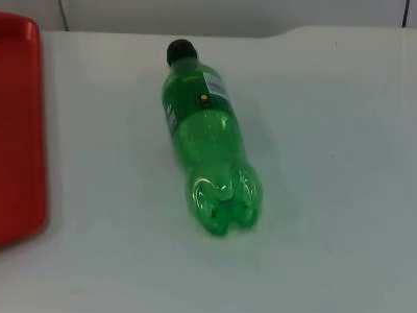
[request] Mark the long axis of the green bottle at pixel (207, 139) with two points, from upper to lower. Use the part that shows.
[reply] (177, 40) and (236, 231)
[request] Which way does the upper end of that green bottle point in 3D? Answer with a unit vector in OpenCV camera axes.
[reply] x=-0.21, y=-0.69, z=0.69
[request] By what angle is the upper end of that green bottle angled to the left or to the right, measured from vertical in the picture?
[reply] 17° left
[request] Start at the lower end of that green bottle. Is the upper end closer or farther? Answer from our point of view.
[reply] Farther
